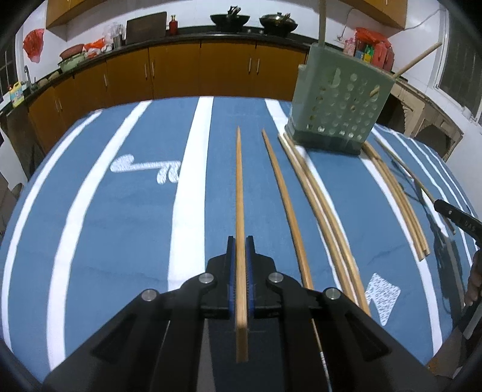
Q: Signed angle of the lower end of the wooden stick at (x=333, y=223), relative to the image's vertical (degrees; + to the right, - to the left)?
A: 24
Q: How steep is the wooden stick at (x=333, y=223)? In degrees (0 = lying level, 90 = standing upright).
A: 1°
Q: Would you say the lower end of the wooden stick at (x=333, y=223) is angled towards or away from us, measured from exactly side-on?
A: towards
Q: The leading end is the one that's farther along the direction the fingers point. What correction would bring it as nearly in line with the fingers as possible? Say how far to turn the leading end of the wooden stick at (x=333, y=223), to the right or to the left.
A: turn it right by 10°
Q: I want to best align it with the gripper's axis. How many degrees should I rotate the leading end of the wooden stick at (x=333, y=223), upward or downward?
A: turn it down by 35°
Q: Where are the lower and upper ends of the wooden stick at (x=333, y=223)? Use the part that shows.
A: (x=366, y=316) and (x=285, y=135)
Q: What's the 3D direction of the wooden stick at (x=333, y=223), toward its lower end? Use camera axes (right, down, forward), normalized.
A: (0.15, 0.76, -0.63)
